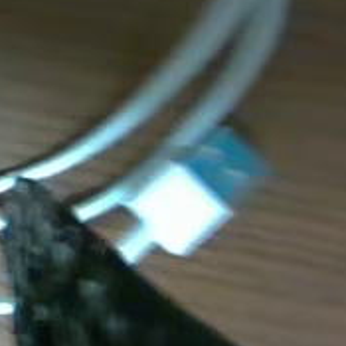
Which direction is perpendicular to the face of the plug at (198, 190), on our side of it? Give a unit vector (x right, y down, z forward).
x=0.35, y=0.35, z=-0.87

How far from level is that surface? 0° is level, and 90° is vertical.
1°

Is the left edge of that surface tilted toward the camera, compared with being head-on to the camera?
Yes

